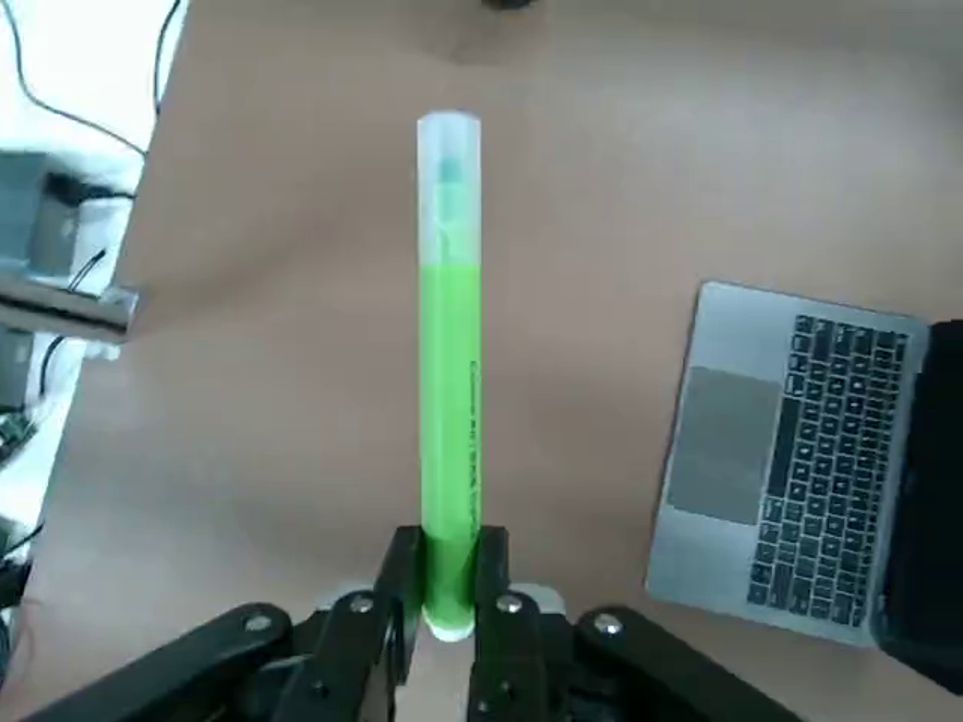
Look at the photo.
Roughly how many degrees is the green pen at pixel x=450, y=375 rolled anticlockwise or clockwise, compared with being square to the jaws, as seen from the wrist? 0 degrees.
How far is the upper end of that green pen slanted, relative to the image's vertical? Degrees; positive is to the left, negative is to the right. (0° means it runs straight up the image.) 1
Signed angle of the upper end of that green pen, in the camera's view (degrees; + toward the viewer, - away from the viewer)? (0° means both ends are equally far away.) 4
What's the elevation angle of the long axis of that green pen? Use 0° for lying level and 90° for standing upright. 8 degrees.
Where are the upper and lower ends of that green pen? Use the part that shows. x=447, y=112 and x=454, y=640
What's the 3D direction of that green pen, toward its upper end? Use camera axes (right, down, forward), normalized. (-0.01, -1.00, -0.04)
